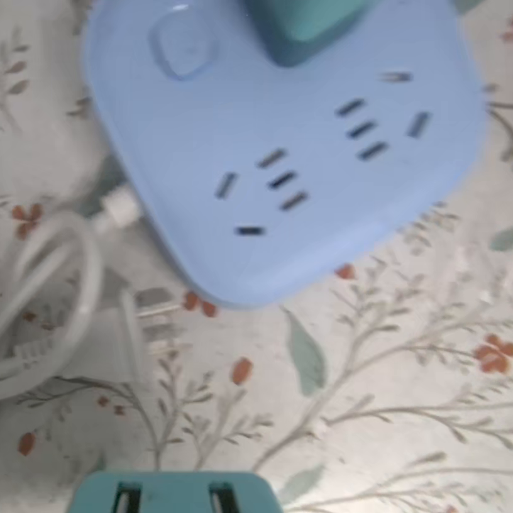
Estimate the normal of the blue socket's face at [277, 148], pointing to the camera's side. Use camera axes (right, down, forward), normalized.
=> x=0.16, y=-0.16, z=-0.97
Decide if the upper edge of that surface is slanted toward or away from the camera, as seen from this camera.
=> away from the camera
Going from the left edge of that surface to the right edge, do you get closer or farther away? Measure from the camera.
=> farther away
